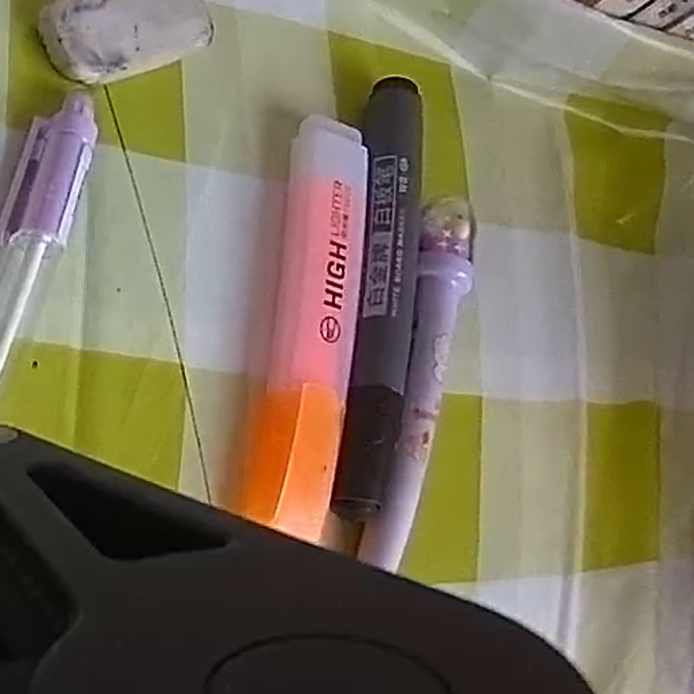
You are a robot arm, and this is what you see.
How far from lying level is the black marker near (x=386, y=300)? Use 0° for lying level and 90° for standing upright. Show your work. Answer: Ends: lower (x=356, y=520); upper (x=392, y=78)
Axis, upper to lower (right, down, forward): [-0.09, 0.95, -0.31]
Up: [0.60, -0.21, -0.77]
Result: 1°.
